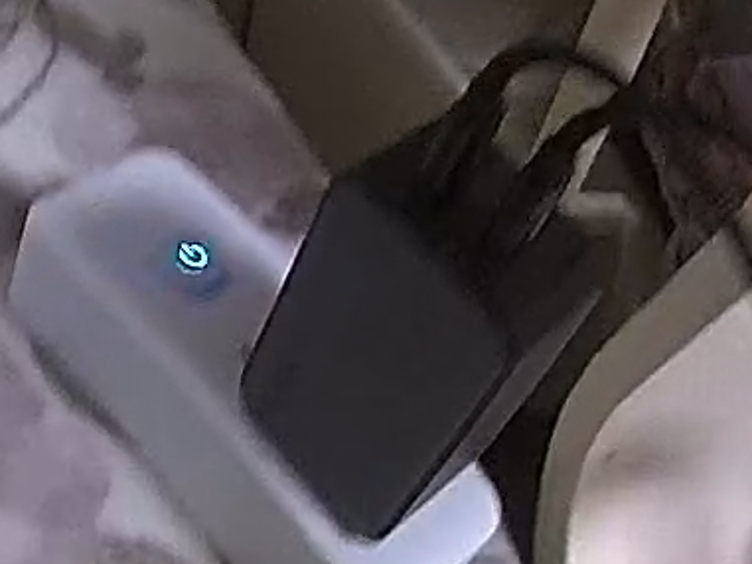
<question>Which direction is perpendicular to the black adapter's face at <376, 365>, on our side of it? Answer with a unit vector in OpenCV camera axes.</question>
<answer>[-0.55, 0.42, -0.72]</answer>
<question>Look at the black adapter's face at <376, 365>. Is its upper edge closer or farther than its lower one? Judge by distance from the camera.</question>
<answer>Closer.</answer>
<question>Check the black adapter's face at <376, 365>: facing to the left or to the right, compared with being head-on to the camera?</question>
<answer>To the left.</answer>
